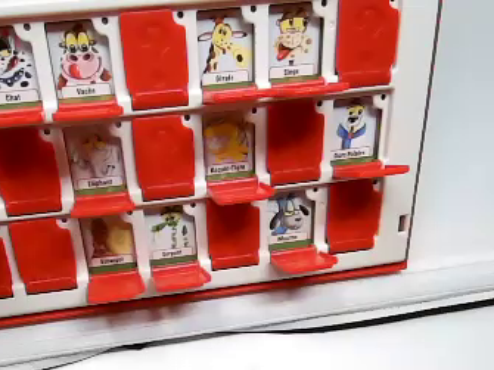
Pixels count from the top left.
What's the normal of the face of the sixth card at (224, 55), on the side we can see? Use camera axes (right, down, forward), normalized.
[0.29, 0.25, -0.92]
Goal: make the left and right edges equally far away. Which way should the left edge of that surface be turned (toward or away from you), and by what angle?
Turn it away from me by 14 degrees
